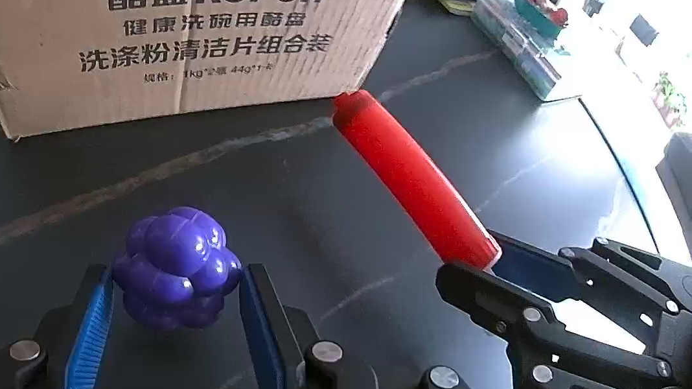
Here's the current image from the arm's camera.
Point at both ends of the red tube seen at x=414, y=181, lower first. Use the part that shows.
x=482, y=274 and x=338, y=94
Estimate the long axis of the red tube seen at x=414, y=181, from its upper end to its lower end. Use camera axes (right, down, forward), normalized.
[0.62, 0.76, -0.19]
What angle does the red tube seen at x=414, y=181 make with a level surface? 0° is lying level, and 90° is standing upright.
0 degrees
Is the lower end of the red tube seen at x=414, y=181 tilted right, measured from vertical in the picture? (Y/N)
Y
